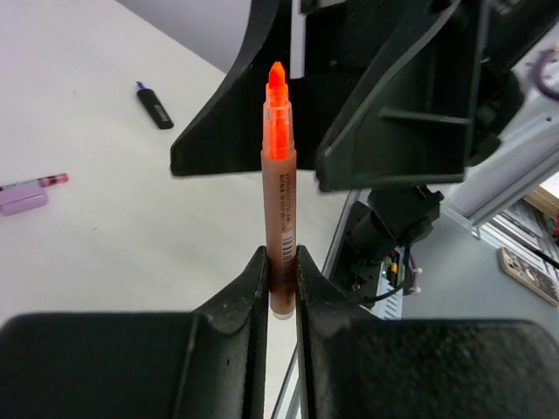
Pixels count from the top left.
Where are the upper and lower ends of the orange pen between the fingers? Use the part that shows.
(276, 62) and (283, 319)
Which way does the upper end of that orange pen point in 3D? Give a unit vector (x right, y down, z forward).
x=-0.03, y=-0.84, z=-0.54
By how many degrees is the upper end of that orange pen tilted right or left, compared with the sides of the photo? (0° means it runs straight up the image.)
2° left
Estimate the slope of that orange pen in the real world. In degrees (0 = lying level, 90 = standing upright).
60°
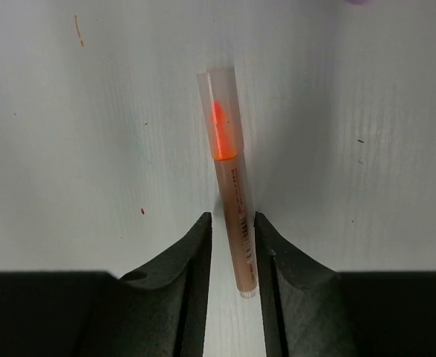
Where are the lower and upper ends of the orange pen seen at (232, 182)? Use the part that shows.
(251, 297) and (213, 68)
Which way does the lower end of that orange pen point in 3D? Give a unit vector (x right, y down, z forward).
x=0.17, y=0.95, z=0.26
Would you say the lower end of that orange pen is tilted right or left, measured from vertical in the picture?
Right
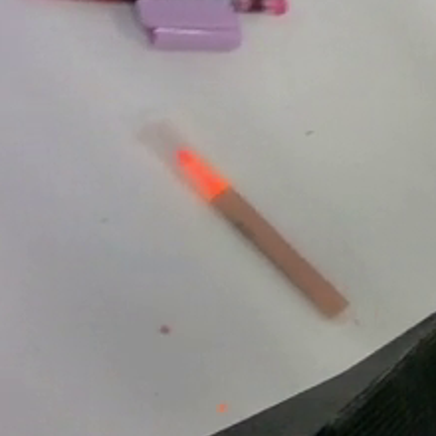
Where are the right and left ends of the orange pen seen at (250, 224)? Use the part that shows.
(342, 311) and (150, 127)
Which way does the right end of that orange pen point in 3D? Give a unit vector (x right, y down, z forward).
x=0.68, y=0.72, z=-0.13
